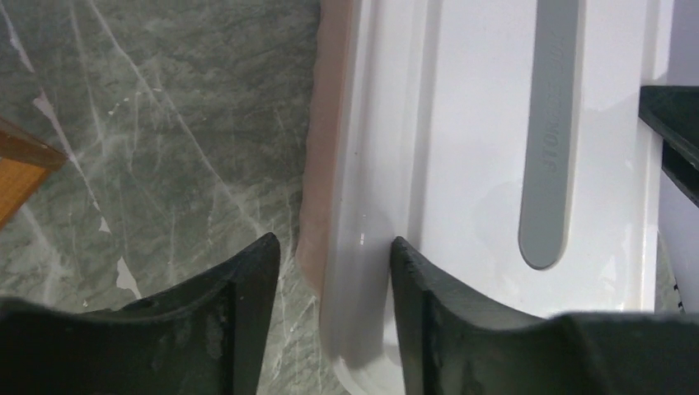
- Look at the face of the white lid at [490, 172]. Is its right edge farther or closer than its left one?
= Farther.
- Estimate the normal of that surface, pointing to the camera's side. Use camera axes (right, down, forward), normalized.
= (0.37, 0.01, -0.93)
